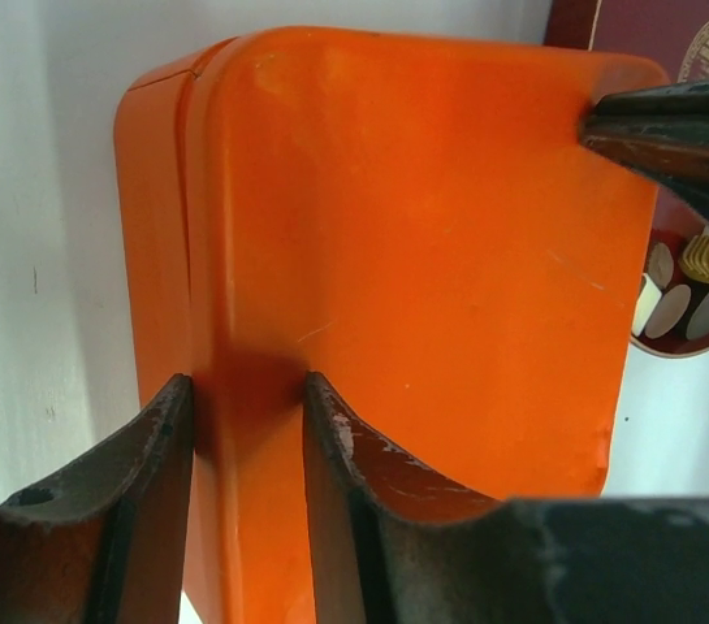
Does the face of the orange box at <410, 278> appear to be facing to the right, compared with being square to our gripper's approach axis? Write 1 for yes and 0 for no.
1
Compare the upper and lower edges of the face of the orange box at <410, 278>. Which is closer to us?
The upper edge.
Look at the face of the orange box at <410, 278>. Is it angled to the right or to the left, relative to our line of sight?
To the right.
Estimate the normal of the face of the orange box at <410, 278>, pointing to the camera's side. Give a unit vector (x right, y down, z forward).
[0.62, 0.27, -0.74]
